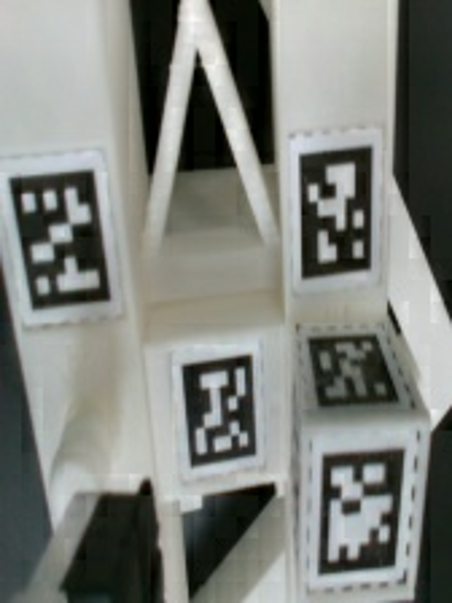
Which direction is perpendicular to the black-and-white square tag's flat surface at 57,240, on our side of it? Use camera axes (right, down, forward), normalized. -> (-0.04, 0.41, -0.91)
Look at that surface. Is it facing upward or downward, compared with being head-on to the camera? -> Down.
